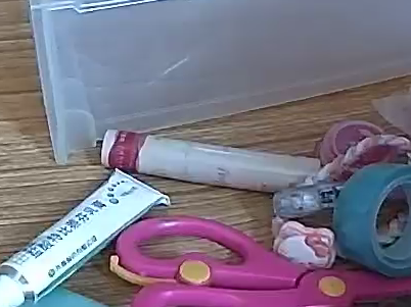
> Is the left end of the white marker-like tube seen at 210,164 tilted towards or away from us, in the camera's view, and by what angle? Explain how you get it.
Ends: left 102,145; right 318,179
Axis, right to left (right, down, forward): x=-0.99, y=-0.16, z=0.03
Result: Away by 1 deg.
